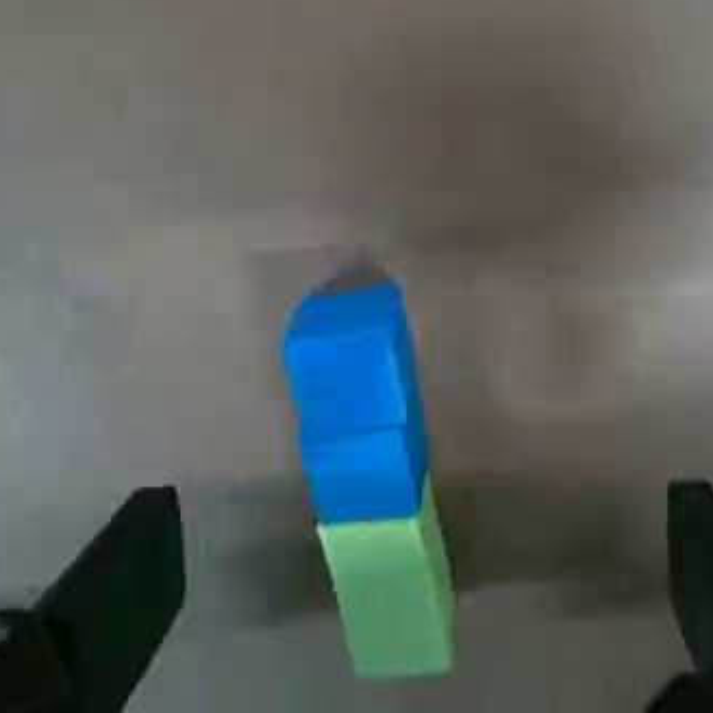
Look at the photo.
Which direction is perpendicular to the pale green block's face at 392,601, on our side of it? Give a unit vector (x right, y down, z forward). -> x=-0.16, y=0.46, z=-0.87
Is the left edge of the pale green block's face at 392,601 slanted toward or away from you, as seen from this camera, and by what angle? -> 9° away.
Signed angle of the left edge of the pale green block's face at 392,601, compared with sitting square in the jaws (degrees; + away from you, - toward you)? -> 2
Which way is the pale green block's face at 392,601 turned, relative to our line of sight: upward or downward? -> Down.
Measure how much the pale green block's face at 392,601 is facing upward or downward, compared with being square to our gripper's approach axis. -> 10° down.
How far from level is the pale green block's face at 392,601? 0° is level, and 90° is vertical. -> 1°.
